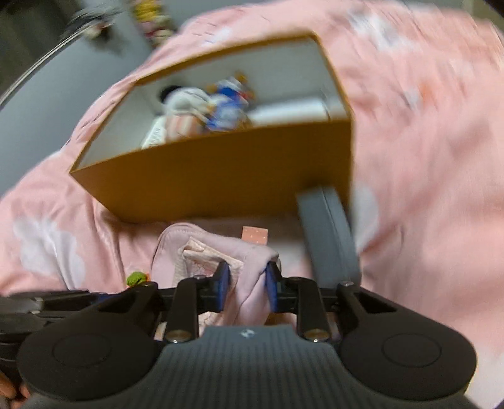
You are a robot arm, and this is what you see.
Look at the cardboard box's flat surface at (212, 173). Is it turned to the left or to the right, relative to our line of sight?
Left.
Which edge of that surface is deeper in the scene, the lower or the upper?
Lower.
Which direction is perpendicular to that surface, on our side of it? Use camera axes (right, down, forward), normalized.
[-0.09, 0.84, -0.53]
